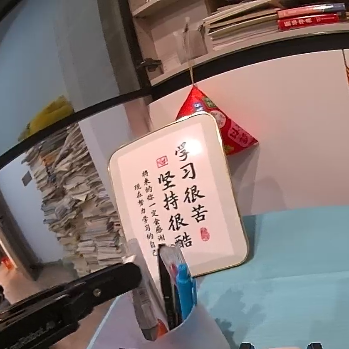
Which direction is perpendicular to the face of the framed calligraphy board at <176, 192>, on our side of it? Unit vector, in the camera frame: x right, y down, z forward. x=-0.37, y=-0.12, z=-0.92
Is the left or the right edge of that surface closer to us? Right.
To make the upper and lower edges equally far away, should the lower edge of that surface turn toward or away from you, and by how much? Turn it 3° away from me.
